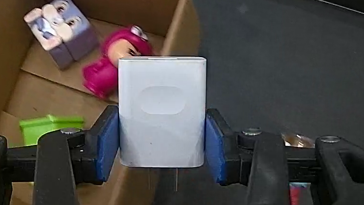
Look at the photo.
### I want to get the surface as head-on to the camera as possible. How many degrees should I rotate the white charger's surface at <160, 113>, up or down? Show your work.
Normal (right, down, forward): x=0.03, y=0.11, z=-0.99
Result: Turn it 8° up.

